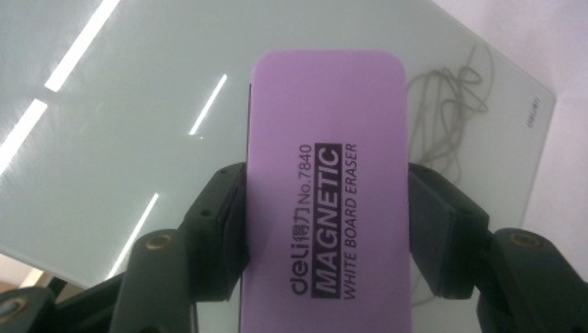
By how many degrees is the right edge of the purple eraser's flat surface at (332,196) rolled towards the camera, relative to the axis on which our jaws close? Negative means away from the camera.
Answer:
2
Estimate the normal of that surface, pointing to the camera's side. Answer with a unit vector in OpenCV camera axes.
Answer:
(-0.03, -0.14, -0.99)
